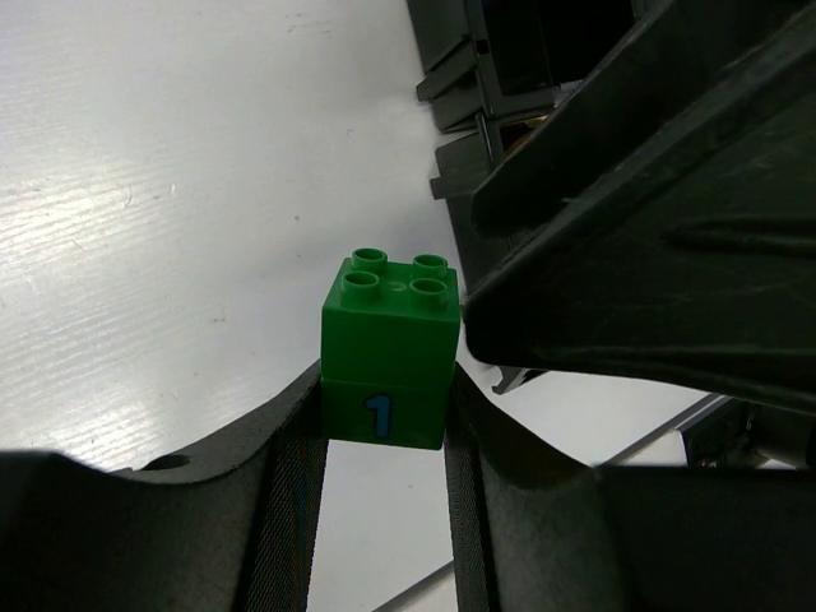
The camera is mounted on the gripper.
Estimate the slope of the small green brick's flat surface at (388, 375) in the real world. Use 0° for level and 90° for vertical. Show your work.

Normal (right, down, forward): (-0.05, 0.44, -0.89)
Up: (0.39, 0.12, -0.91)
Result: 32°.

